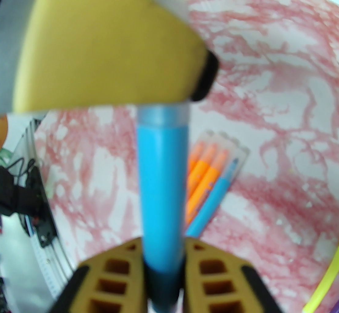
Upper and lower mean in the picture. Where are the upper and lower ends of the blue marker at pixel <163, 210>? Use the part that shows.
<164, 102> and <162, 312>
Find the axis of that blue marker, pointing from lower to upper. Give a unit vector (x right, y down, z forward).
x=0.02, y=-0.96, z=-0.28
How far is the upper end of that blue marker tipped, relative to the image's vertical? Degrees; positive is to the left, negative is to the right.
-1
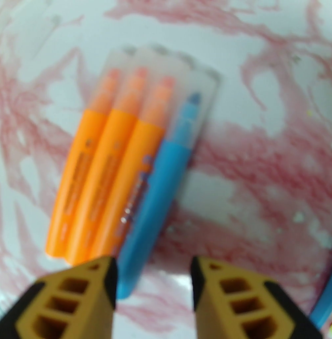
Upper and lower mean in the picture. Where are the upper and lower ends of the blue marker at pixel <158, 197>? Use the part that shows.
<198, 93> and <116, 297>
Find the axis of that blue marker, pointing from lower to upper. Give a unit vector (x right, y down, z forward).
x=0.37, y=-0.93, z=-0.07
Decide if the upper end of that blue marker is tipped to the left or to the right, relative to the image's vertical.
right
